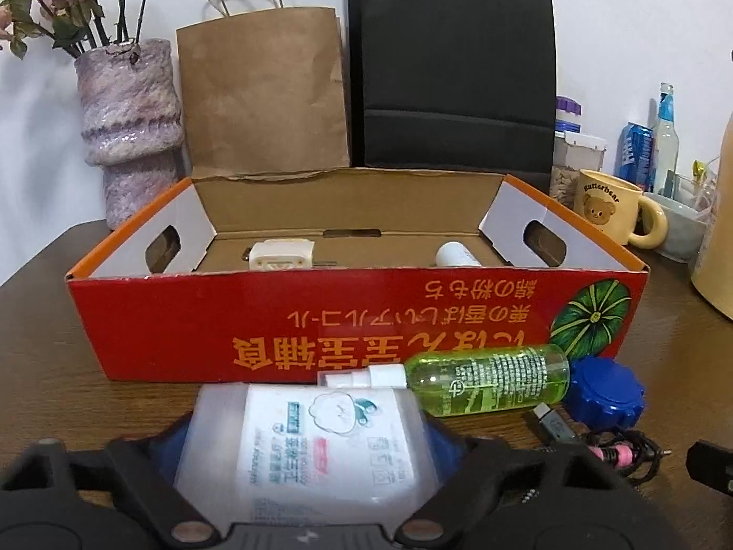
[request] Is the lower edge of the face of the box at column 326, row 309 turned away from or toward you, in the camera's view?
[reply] Away from me.
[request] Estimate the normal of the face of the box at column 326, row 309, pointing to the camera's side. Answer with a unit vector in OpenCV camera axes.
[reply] (0.10, 0.49, -0.87)
